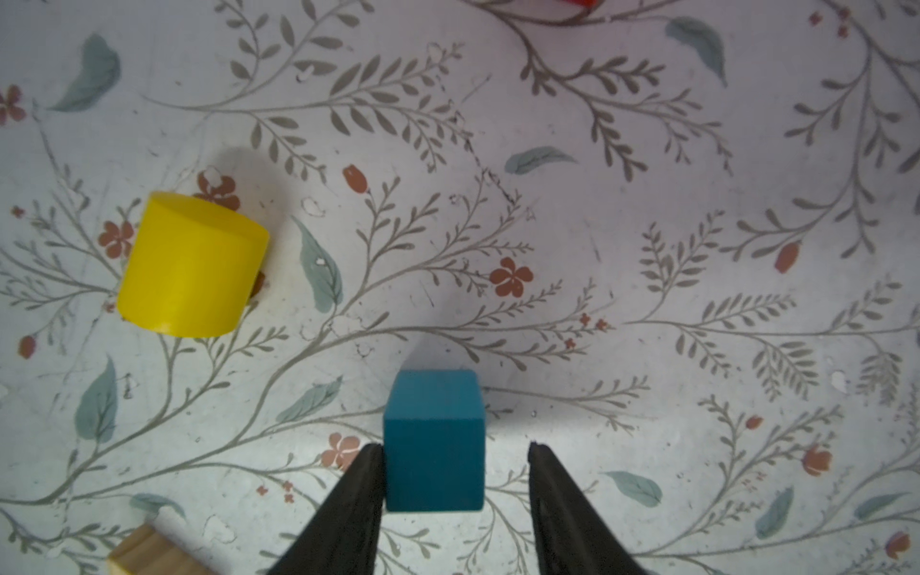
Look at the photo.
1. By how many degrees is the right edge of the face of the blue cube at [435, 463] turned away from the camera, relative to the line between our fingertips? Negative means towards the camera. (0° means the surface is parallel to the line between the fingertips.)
3
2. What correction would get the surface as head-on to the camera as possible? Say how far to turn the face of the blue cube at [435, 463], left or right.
0 degrees
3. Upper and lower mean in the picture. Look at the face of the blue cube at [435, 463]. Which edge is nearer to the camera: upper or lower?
Upper
